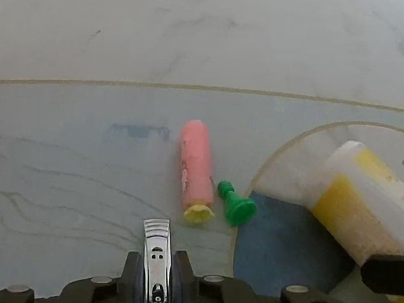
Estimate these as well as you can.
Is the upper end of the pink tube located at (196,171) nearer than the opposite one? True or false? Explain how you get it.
Ends: upper (193,120); lower (198,223)
Axis, lower to upper (right, down, forward): x=-0.05, y=-0.78, z=0.62
Result: false
